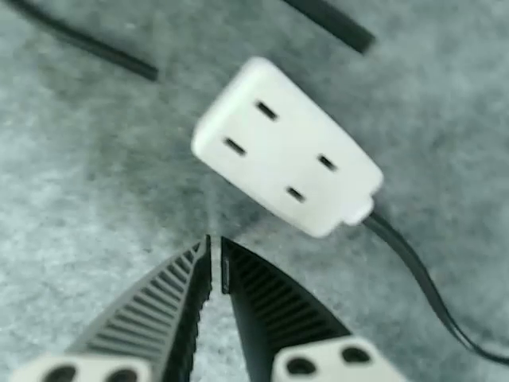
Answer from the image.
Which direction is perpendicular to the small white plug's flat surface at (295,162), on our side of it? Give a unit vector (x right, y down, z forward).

[-0.02, 0.49, -0.87]

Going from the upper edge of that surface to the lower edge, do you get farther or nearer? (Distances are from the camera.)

Farther

